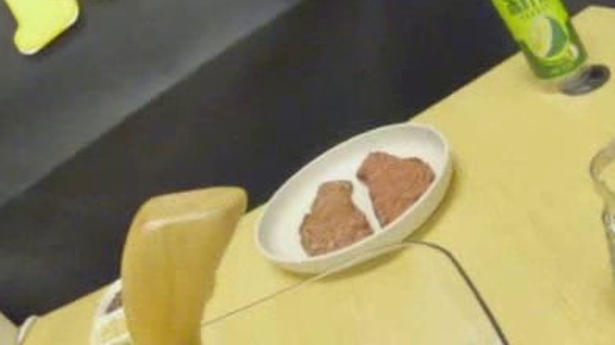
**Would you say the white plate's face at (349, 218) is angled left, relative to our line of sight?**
Yes

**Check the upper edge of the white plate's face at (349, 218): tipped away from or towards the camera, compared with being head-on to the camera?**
Away

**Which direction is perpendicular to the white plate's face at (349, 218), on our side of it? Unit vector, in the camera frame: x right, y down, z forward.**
x=-0.51, y=-0.75, z=-0.42

